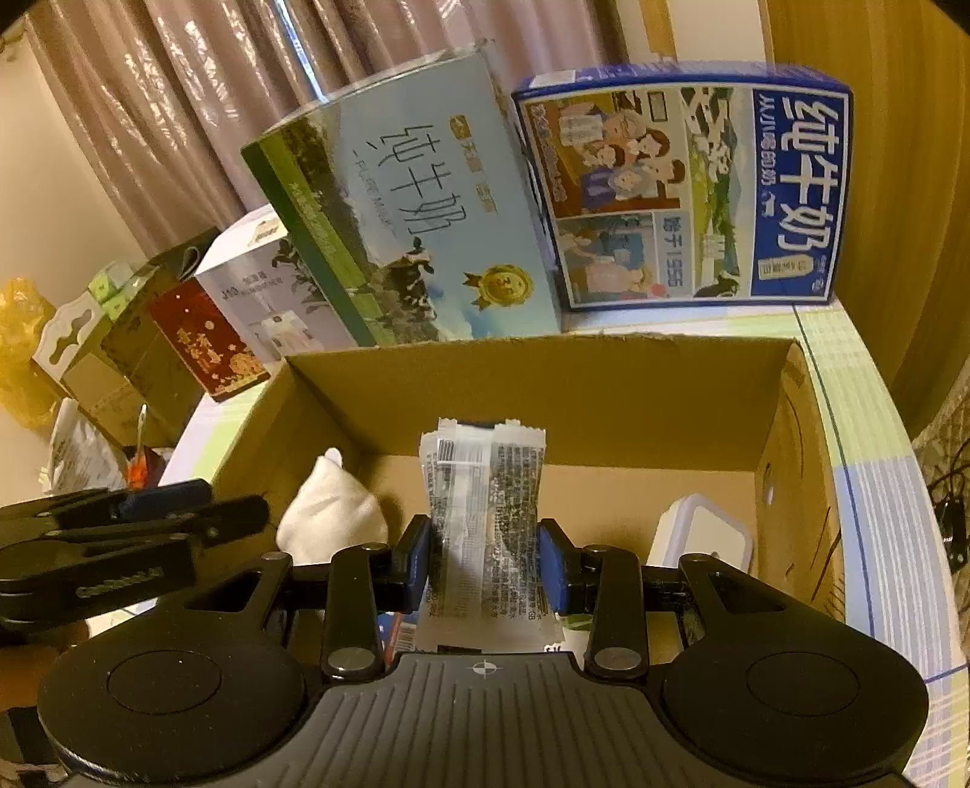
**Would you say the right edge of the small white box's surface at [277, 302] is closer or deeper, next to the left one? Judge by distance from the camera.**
closer

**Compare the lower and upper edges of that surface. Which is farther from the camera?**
the lower edge

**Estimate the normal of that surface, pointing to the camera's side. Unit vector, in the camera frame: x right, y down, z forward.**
(-0.08, 0.76, -0.65)

